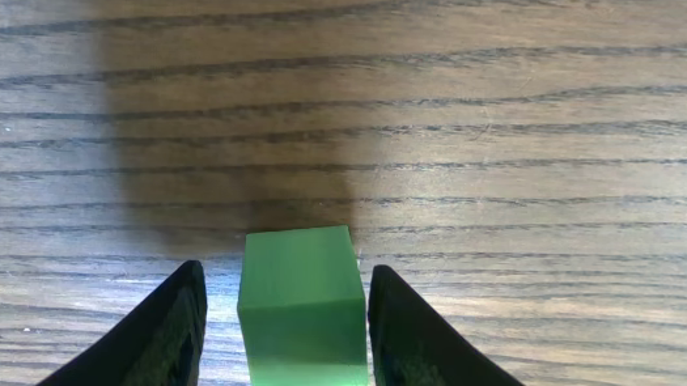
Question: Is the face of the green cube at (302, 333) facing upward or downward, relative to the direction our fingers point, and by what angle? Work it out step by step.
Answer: Normal (right, down, forward): [0.14, 0.30, -0.94]
Fingers: [-0.04, -0.64, 0.77]
Result: 22° upward

